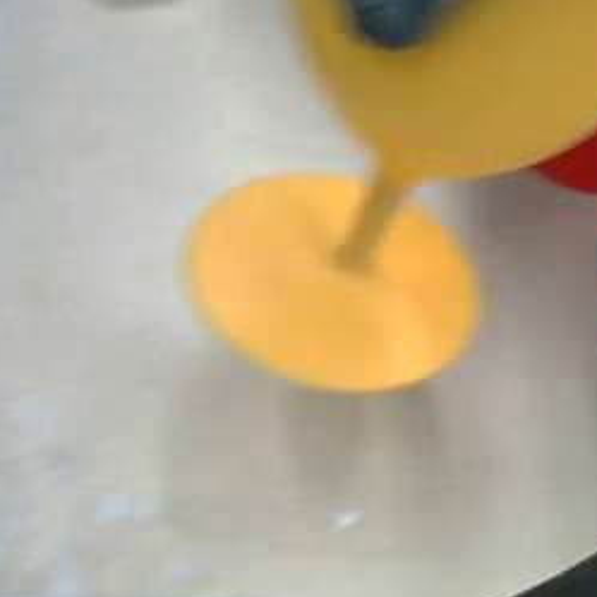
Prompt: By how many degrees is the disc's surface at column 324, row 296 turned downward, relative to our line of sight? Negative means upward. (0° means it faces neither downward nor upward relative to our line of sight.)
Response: -29

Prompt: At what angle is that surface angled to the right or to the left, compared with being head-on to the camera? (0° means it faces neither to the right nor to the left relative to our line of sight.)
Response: 16 deg right

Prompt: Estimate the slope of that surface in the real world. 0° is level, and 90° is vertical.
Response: 11 deg

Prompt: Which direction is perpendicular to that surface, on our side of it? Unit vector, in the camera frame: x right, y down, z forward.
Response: x=0.22, y=-0.47, z=-0.85

